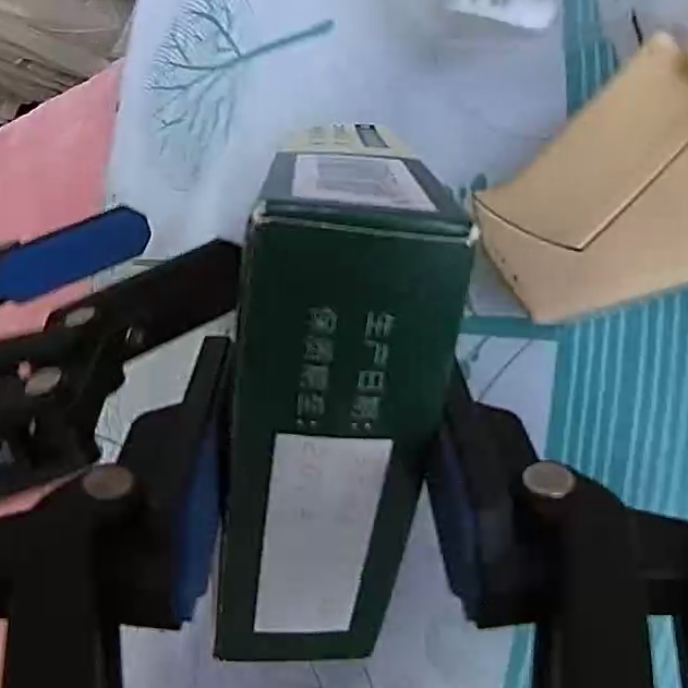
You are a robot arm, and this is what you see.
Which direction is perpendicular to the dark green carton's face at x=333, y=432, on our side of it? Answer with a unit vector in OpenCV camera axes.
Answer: [0.09, 0.45, -0.89]
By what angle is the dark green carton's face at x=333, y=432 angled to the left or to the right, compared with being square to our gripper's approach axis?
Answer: Right by 3°.
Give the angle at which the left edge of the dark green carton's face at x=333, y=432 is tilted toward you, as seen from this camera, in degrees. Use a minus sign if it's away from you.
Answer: 5
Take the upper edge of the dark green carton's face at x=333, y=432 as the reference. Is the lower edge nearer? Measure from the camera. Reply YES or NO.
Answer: NO
